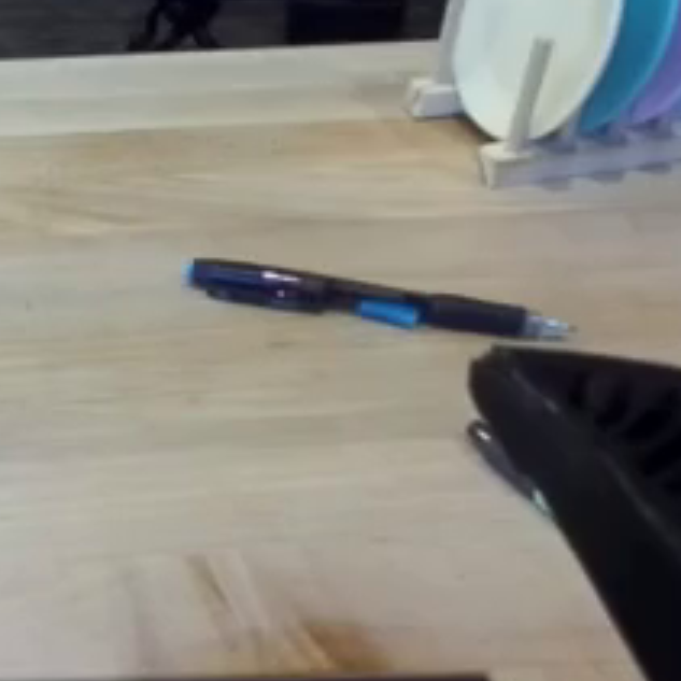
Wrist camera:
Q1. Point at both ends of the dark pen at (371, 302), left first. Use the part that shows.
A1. (188, 275) and (572, 331)

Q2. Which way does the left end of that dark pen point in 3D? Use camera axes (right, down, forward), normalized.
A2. [-0.98, -0.15, -0.12]

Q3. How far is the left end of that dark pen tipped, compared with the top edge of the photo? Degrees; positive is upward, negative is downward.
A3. 8

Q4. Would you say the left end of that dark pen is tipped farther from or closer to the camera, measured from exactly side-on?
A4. closer to the camera

